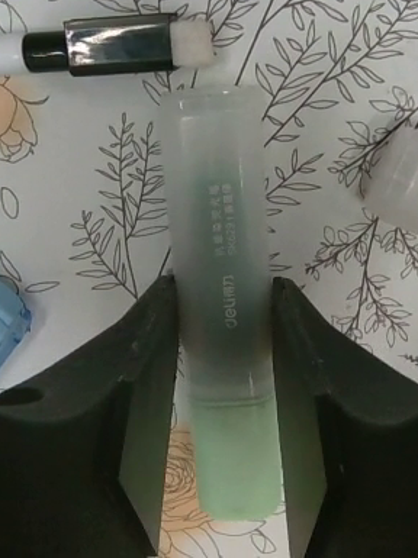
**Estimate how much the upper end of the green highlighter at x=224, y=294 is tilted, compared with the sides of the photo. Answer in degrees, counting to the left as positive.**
4

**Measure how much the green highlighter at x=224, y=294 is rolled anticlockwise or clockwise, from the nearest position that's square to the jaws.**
Anticlockwise by 5°.

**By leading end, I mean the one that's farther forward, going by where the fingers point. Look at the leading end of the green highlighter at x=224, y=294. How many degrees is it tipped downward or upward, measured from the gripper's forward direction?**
Upward by 53°.

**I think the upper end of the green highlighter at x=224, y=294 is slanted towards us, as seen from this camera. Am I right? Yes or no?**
Yes.

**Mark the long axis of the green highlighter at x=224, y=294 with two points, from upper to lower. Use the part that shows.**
x=209, y=87 and x=241, y=521

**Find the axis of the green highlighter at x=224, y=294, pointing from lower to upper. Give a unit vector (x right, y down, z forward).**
[-0.08, -0.94, -0.32]

